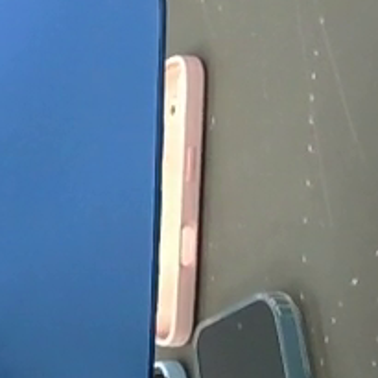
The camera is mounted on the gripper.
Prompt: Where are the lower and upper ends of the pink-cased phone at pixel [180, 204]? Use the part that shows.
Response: [175, 346] and [185, 55]

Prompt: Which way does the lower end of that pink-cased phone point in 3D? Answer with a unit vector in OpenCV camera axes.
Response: [-0.02, 0.99, -0.13]

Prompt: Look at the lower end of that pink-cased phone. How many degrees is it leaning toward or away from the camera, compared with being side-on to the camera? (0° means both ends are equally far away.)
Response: 7 deg toward

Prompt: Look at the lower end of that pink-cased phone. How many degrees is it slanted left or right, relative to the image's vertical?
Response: 2 deg left

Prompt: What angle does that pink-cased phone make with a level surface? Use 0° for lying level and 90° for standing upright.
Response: 2 deg

